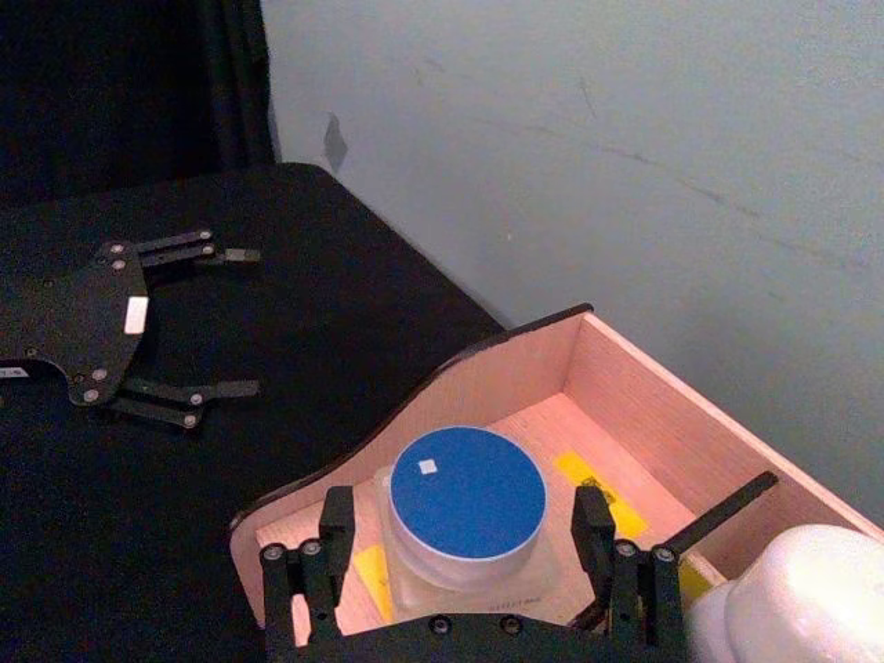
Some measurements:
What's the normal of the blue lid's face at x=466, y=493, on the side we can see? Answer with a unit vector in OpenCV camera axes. (0.04, -0.79, -0.61)
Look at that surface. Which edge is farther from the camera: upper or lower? The upper edge
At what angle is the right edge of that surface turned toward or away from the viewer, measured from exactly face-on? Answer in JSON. {"direction": "away", "degrees": 5}
